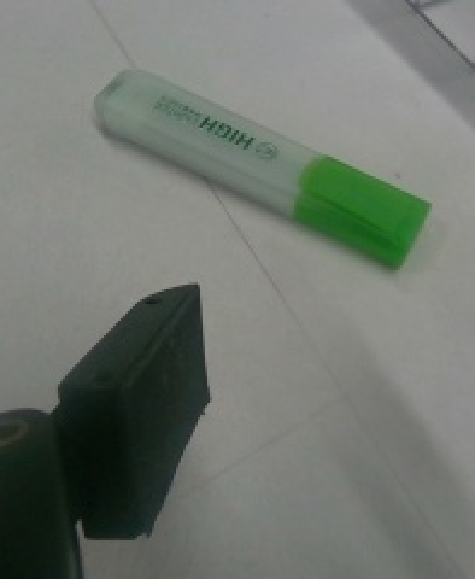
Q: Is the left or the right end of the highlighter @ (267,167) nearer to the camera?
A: the right end
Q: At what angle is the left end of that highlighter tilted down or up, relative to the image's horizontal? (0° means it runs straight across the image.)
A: up by 26°
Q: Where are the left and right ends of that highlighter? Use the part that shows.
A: (100,86) and (414,240)
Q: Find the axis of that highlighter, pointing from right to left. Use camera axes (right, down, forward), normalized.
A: [-0.84, -0.46, 0.29]
